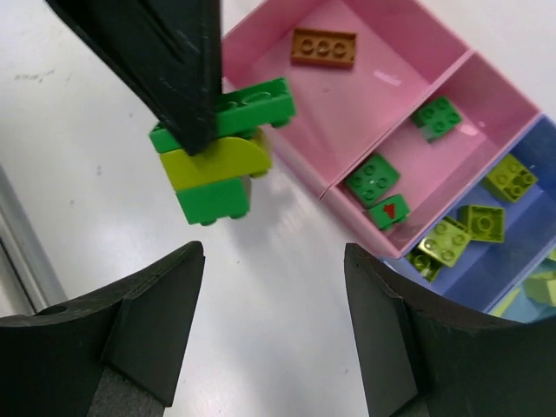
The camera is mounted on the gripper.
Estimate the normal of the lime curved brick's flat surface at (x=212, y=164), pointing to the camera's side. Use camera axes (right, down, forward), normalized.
[0.00, 0.52, -0.86]

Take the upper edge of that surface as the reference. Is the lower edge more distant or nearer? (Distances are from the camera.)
more distant

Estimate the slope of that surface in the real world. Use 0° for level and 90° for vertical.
37 deg

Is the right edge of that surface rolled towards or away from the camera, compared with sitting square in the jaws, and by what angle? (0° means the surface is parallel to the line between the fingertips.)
away by 1 deg

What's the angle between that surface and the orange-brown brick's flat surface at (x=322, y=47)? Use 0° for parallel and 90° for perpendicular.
33 deg

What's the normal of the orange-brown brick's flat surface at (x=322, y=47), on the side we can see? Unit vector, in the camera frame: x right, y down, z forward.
[-0.04, -0.04, -1.00]

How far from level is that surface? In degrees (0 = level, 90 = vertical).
4 deg

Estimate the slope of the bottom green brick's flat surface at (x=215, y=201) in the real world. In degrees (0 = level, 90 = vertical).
36 deg

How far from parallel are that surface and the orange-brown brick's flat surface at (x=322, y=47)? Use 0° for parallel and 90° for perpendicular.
33 deg

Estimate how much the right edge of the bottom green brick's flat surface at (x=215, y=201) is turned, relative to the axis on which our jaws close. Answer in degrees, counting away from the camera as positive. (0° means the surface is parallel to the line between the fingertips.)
2

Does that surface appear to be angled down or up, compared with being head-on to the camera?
down

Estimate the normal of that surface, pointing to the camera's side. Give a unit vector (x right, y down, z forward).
[0.01, 0.50, -0.86]

